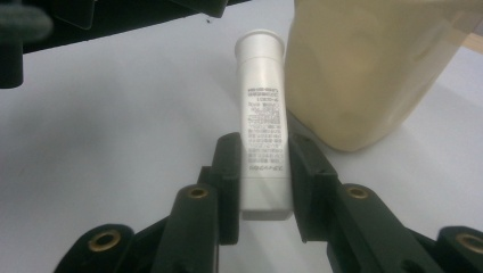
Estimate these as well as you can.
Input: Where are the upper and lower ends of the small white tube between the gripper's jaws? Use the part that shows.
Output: column 258, row 30 and column 266, row 220
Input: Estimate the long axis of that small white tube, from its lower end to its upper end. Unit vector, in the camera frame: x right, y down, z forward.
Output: [0.00, -0.91, 0.41]
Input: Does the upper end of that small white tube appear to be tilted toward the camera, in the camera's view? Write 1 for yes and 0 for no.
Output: 0
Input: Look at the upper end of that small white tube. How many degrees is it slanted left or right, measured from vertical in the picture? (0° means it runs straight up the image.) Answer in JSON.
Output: {"direction": "left", "degrees": 2}
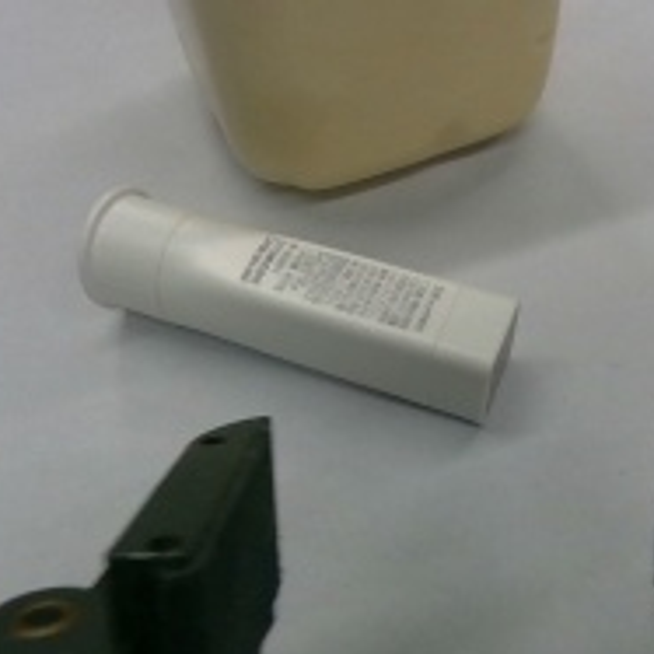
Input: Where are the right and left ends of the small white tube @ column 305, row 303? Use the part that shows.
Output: column 506, row 359 and column 85, row 243
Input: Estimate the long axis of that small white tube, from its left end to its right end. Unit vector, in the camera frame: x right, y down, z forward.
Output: [0.92, 0.25, -0.29]
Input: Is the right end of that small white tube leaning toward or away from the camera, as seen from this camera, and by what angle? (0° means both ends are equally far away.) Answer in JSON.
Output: {"direction": "toward", "degrees": 21}
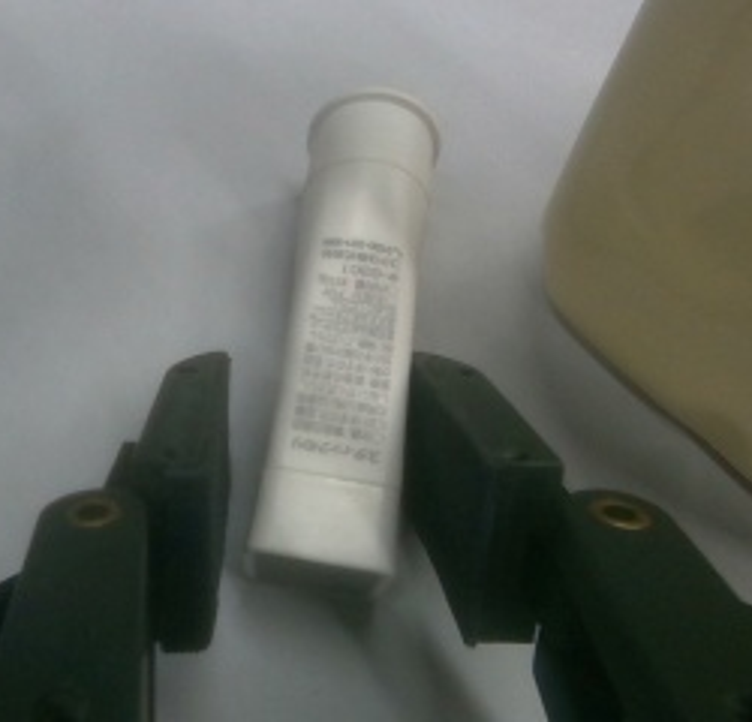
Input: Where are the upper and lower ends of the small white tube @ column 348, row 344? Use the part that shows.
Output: column 377, row 94 and column 319, row 587
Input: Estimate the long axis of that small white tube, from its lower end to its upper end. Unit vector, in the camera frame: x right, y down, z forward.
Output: [0.08, -0.87, 0.49]
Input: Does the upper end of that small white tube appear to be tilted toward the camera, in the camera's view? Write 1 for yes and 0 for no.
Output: 0
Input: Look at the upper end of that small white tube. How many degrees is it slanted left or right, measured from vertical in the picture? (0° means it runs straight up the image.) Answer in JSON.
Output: {"direction": "right", "degrees": 7}
